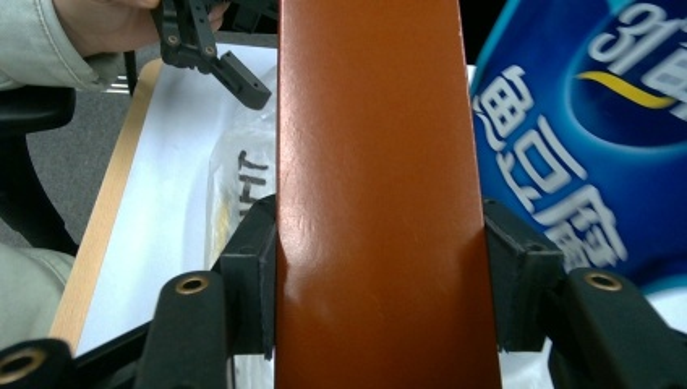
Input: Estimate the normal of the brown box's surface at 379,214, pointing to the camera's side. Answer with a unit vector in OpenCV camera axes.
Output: x=0.03, y=-0.17, z=-0.98
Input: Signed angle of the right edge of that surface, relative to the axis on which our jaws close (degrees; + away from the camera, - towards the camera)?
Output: 1
